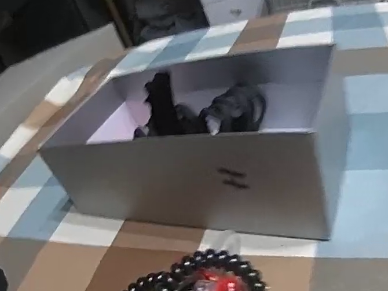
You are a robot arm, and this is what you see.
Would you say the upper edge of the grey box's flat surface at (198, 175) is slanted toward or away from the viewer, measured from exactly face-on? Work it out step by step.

Normal (right, down, forward): x=-0.41, y=0.61, z=-0.68
Result: toward the viewer

